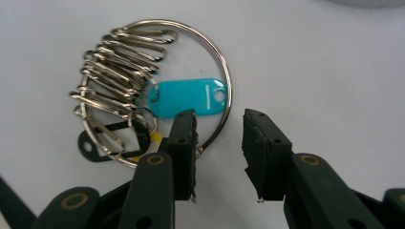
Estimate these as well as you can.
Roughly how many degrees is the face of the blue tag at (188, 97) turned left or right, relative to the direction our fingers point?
5° right

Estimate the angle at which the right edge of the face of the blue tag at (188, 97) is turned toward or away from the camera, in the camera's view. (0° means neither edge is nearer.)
2° away

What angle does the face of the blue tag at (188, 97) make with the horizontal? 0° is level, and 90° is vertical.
6°

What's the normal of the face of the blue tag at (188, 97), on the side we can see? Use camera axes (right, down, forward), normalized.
(0.09, 0.11, -0.99)

